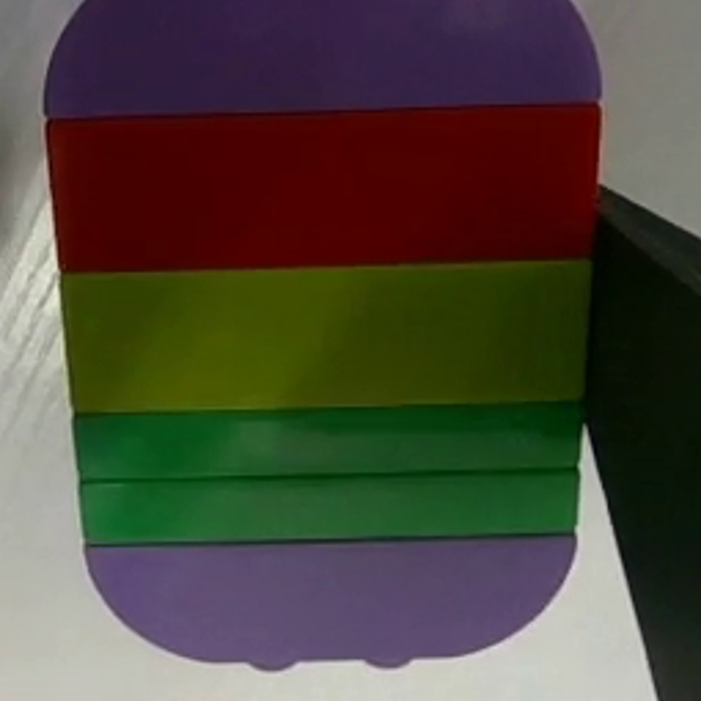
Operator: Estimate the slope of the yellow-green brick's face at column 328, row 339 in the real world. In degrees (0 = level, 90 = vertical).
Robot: 2 degrees
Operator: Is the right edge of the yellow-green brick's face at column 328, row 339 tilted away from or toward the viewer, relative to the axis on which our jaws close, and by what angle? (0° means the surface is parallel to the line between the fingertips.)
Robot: 2 degrees toward
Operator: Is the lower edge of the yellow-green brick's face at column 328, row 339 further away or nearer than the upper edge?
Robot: further away
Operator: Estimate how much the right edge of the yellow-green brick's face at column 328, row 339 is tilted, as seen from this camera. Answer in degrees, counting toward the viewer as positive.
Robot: -3
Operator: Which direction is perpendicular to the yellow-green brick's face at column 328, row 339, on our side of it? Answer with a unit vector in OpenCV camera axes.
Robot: [0.06, 0.49, -0.87]
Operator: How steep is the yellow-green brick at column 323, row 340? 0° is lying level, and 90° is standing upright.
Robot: 1 degree
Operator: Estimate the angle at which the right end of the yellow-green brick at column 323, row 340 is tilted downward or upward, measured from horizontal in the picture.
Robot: 0 degrees
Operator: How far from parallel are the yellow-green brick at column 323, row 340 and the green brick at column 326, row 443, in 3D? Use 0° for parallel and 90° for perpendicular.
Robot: 1 degree
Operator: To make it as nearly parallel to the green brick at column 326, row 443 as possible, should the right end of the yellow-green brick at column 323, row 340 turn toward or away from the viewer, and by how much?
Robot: 0 degrees
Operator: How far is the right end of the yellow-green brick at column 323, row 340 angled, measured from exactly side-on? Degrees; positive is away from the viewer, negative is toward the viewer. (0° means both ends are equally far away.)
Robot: 3
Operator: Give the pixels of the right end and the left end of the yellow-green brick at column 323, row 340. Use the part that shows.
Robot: column 595, row 339 and column 59, row 339
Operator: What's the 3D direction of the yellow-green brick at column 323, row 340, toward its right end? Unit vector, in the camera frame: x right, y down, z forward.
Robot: [1.00, -0.01, 0.07]
